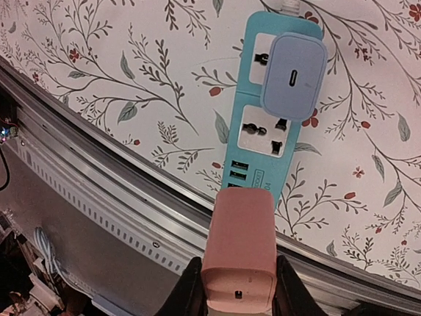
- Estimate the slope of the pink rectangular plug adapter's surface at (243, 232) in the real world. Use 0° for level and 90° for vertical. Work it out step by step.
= Normal (right, down, forward): (-0.01, -0.84, -0.54)
Up: (-0.32, 0.47, -0.82)
Result: 87°.
